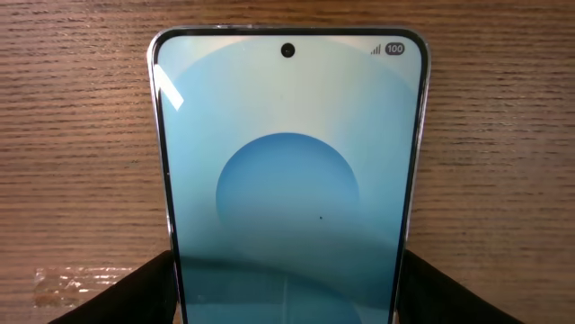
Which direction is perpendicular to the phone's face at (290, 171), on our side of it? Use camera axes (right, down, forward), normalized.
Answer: x=-0.01, y=0.24, z=-0.97
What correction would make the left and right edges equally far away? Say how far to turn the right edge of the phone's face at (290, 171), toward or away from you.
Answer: 0°.
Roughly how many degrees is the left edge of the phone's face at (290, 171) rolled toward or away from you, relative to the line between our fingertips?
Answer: Away from me by 1°.
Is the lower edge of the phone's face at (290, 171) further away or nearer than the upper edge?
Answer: Further away.
